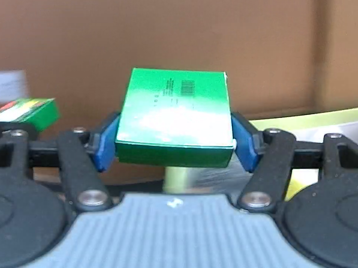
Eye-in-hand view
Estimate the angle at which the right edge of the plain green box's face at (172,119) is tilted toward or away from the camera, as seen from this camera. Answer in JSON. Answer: {"direction": "away", "degrees": 1}
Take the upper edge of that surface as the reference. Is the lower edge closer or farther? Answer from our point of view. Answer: Closer.
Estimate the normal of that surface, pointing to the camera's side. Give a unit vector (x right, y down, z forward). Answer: (0.04, -0.52, -0.85)
